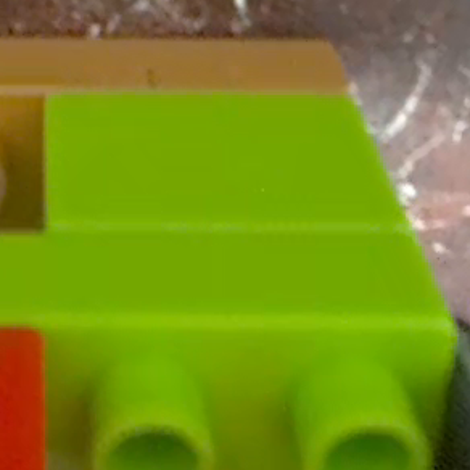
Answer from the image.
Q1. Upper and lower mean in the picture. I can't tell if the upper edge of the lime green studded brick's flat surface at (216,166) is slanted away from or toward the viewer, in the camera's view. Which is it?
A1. away from the viewer

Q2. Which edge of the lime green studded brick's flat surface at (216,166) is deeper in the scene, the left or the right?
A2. the right edge

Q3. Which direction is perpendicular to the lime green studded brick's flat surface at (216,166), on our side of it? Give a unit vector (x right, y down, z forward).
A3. (0.10, -0.77, -0.63)

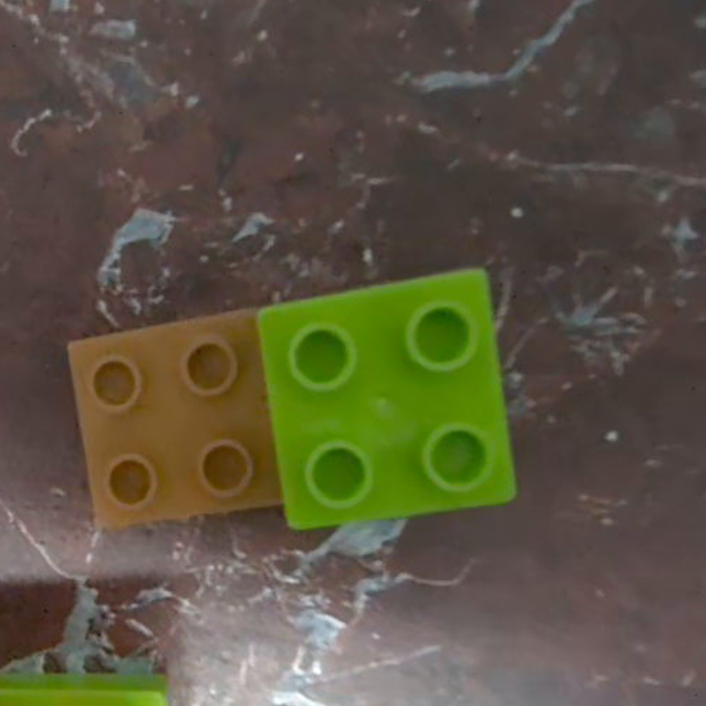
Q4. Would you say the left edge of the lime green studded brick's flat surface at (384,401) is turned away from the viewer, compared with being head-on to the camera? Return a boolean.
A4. false

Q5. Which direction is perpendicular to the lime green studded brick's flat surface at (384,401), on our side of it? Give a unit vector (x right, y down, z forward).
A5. (0.14, 0.01, -0.99)

